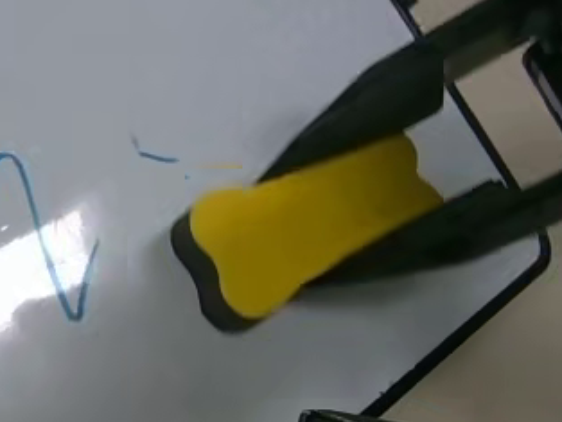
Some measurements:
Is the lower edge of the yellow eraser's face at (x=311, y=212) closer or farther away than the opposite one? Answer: Closer.
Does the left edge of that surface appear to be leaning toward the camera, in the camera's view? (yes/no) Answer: Yes.
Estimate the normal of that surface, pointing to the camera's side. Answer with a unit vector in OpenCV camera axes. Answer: (0.44, -0.39, -0.81)
